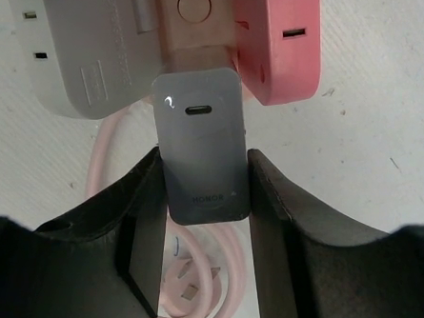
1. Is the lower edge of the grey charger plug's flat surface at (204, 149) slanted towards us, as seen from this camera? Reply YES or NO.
NO
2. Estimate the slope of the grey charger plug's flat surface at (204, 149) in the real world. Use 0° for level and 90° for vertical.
4°.
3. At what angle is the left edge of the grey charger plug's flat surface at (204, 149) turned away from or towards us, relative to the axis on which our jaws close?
2° towards us.
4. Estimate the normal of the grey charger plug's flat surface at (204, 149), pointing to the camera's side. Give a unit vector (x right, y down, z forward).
(0.03, 0.41, -0.91)
